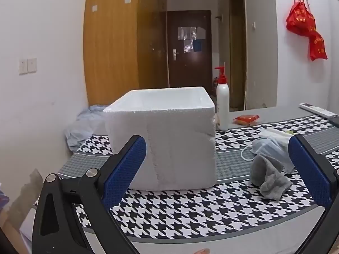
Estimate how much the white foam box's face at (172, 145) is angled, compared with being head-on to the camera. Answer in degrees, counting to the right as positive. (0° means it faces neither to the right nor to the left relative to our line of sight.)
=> -3
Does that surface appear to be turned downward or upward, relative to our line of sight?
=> down
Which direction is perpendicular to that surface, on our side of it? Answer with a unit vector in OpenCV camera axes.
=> (-0.06, 0.40, -0.91)
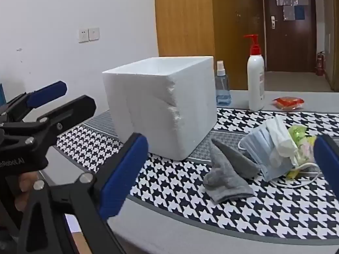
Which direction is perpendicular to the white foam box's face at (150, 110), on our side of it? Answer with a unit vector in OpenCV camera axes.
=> (-0.54, 0.46, -0.71)
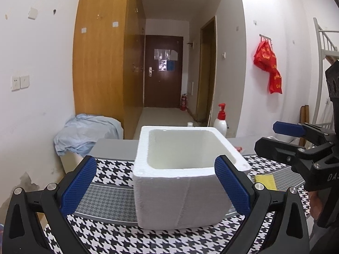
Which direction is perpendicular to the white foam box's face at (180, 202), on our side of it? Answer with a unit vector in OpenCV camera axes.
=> (0.10, 0.38, -0.92)
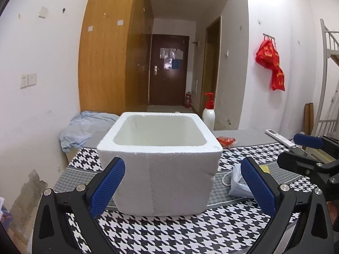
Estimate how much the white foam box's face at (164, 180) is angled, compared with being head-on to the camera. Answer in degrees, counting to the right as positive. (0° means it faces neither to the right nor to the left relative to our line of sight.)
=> 4
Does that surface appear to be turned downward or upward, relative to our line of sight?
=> down
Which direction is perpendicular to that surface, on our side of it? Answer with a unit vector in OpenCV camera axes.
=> (0.07, 0.39, -0.92)
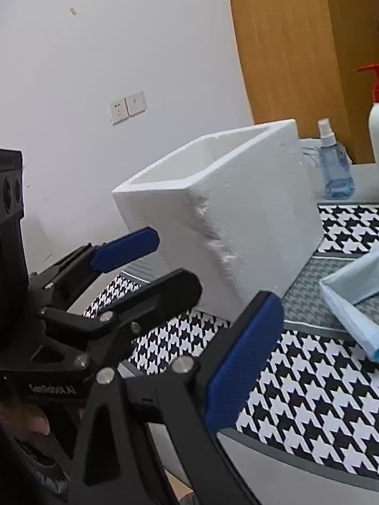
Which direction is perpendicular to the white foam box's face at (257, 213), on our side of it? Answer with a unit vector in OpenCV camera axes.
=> (0.59, 0.08, -0.80)
